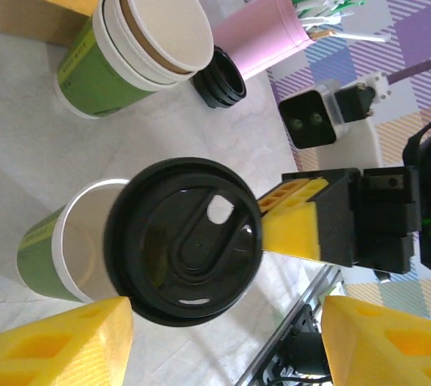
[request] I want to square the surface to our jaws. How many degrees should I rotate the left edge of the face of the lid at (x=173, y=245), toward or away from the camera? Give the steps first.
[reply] Normal (right, down, forward): x=0.45, y=0.00, z=-0.89
Line between the fingertips: x=1.00, y=-0.01, z=-0.03
Result: turn it away from the camera by 28 degrees
